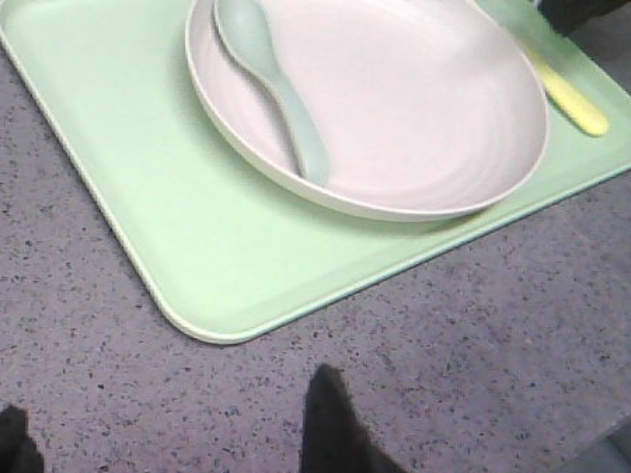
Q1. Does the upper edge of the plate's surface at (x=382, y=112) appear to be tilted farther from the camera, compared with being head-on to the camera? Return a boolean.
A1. True

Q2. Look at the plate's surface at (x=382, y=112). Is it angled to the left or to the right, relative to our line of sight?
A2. Right.

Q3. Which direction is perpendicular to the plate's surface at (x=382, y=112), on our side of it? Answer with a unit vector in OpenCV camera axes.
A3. x=0.30, y=-0.59, z=-0.75

